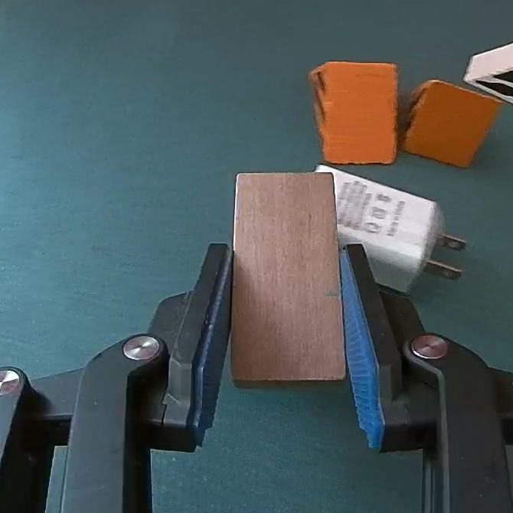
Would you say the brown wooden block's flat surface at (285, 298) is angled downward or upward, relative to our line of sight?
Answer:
Upward.
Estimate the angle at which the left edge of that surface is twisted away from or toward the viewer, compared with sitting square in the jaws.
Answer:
Toward the viewer by 1 deg.
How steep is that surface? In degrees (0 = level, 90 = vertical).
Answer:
12 deg.
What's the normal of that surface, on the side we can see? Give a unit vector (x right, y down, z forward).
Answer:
(-0.03, -0.32, -0.95)
